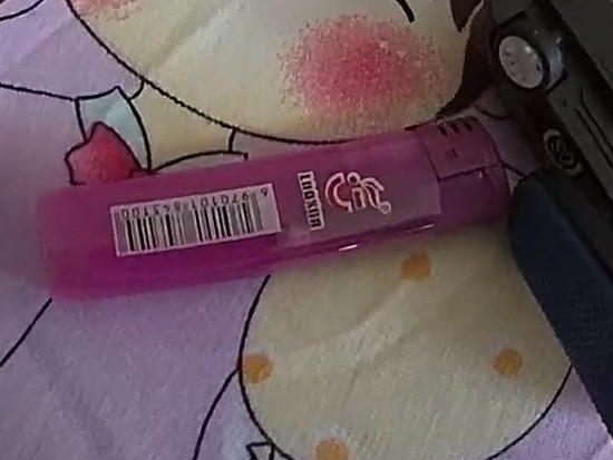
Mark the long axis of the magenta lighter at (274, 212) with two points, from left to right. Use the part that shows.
(42, 247) and (503, 159)
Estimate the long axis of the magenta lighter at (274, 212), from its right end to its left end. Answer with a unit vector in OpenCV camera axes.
(-0.95, 0.20, -0.23)
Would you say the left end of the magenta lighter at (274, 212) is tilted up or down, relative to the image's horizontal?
down
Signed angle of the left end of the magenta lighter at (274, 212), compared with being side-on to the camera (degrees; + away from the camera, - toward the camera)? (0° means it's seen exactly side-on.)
-12
